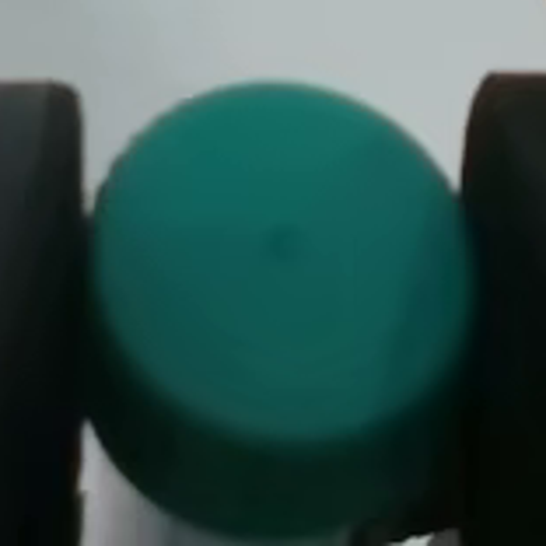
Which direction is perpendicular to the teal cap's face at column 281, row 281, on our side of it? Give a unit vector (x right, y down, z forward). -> x=0.10, y=-0.48, z=-0.87
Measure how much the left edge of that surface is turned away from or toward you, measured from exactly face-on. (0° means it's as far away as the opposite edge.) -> 7 degrees toward
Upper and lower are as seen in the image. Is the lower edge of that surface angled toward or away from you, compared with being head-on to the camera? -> toward
